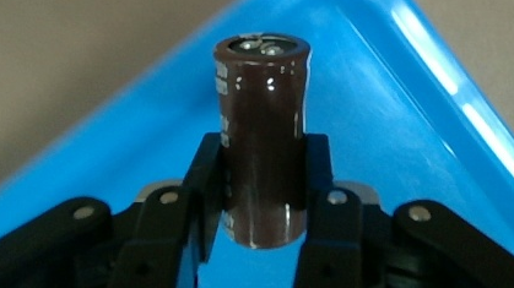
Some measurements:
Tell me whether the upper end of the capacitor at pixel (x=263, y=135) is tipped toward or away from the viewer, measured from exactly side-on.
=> toward
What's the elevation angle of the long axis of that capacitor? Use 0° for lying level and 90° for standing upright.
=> 5 deg
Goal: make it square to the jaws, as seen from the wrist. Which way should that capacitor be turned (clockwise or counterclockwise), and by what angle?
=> turn it 2 deg CW
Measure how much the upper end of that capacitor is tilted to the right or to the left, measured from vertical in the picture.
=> 4 deg left
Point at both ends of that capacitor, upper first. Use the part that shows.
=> (x=256, y=33) and (x=271, y=248)
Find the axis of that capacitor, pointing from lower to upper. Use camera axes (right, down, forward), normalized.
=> x=-0.07, y=-0.88, z=-0.48
